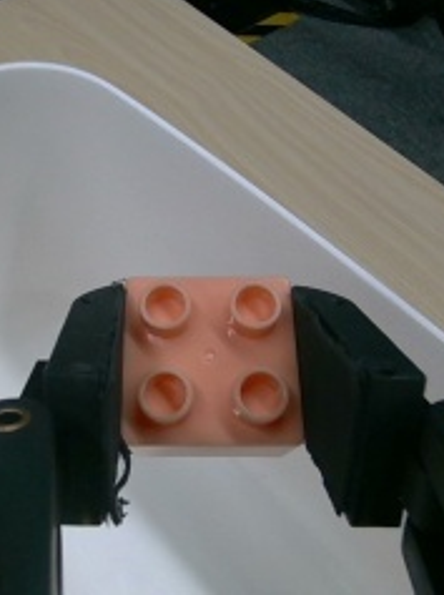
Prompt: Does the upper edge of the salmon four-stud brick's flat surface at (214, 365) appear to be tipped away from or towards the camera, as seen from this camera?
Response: Away.

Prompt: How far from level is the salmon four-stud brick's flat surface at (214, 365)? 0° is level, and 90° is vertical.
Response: 6 degrees.

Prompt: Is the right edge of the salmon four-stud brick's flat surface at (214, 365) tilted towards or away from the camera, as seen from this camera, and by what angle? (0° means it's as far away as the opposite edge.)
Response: 4 degrees away.

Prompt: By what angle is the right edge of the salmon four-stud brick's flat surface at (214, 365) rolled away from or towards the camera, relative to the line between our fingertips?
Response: 2 degrees towards.

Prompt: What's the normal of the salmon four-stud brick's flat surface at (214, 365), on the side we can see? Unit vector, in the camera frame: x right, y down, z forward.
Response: [0.07, -0.42, -0.90]

